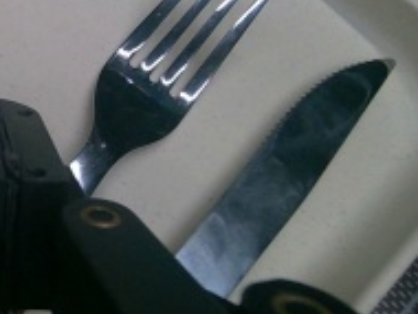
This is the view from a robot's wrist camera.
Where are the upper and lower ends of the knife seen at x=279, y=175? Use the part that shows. x=371, y=52 and x=198, y=283
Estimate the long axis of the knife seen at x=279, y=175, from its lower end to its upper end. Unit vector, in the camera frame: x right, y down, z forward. [0.48, -0.62, 0.62]
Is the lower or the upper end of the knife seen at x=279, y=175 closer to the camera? lower
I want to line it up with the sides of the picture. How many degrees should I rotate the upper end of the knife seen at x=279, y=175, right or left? turn it 37 degrees left
